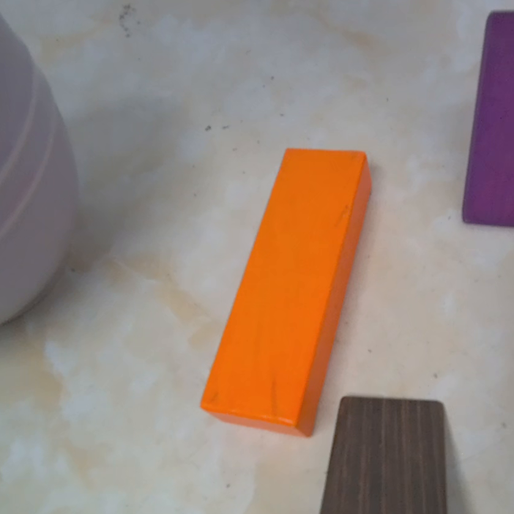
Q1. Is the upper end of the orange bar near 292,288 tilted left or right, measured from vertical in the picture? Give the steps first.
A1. Ends: upper 334,139; lower 253,428
Result: right

